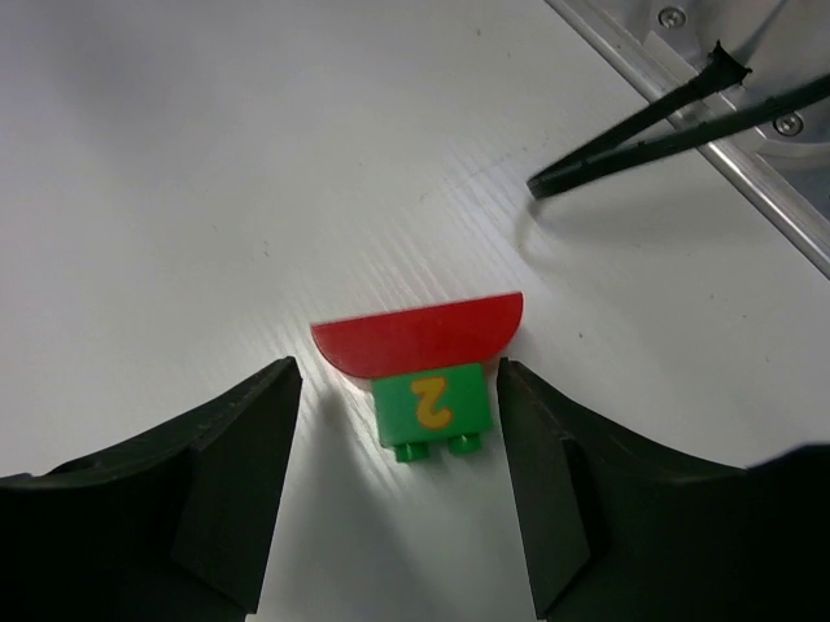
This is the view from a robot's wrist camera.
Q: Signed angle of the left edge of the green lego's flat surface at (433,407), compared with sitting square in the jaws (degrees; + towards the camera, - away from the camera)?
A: -2
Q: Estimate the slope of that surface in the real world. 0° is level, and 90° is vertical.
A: 0 deg
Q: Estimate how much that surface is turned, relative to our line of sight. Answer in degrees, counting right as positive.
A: -1
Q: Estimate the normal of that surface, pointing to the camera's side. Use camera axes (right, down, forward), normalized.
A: (-0.05, -0.30, -0.95)
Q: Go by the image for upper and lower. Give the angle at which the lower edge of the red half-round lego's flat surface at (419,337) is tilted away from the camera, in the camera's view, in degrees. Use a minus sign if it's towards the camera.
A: -14
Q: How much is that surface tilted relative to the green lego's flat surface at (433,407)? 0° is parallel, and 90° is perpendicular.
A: 1 deg
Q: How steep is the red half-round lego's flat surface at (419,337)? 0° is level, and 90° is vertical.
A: 1 deg
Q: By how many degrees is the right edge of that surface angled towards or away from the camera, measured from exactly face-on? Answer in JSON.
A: {"direction": "towards", "degrees": 1}
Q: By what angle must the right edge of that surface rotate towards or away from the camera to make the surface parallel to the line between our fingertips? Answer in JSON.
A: {"turn": "away", "degrees": 1}
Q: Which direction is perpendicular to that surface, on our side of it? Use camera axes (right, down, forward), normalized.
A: (-0.03, -0.28, -0.96)
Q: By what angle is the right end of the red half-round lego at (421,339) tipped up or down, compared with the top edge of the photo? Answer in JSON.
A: {"direction": "up", "degrees": 8}
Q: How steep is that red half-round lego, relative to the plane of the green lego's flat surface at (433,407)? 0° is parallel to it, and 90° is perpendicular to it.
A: 1 deg
